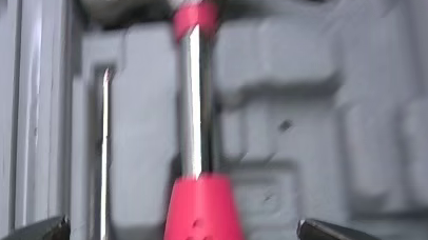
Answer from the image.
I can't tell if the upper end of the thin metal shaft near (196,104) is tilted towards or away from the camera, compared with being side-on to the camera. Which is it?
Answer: Away.
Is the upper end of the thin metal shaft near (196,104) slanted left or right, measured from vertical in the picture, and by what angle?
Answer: 2 degrees left.
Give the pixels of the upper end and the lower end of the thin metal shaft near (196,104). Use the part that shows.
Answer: (193,26) and (198,177)
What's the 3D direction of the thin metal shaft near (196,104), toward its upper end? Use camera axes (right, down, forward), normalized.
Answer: [-0.05, -0.94, 0.33]
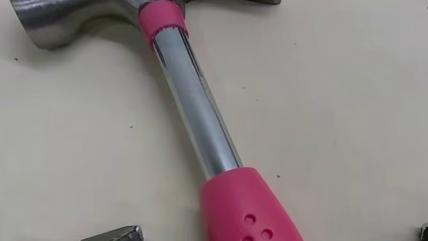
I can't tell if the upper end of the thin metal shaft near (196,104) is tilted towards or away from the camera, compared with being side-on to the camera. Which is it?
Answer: Away.
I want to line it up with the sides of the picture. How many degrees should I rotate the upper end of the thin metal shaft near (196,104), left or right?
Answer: Turn it 22 degrees right.
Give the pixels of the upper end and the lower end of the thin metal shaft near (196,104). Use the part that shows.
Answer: (165,28) and (224,172)
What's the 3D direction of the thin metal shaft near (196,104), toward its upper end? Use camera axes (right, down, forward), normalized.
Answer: [-0.34, -0.83, 0.44]
